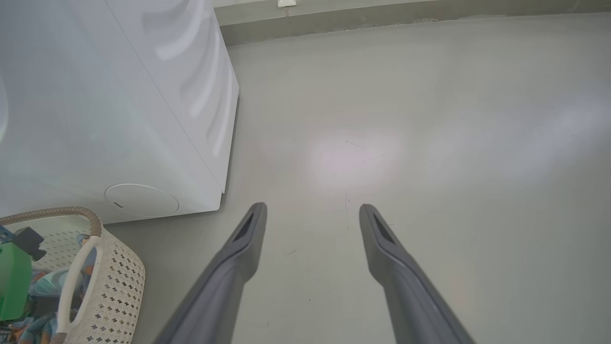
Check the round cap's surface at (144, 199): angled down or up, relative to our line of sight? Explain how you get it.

Normal (right, down, forward): x=0.10, y=0.79, z=-0.60
Result: Down.

